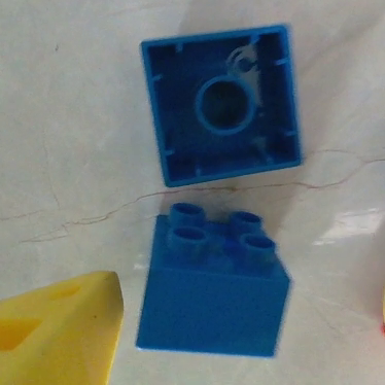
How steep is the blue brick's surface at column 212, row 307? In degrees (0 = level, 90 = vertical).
1°.

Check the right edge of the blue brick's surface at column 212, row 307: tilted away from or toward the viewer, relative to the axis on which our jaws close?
Away from the viewer.

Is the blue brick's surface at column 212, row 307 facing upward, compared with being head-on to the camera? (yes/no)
No.

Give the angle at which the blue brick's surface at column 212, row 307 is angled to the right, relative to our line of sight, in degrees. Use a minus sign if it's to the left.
5

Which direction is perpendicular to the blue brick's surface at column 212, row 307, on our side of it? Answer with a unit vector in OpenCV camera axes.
[0.02, 0.27, -0.96]

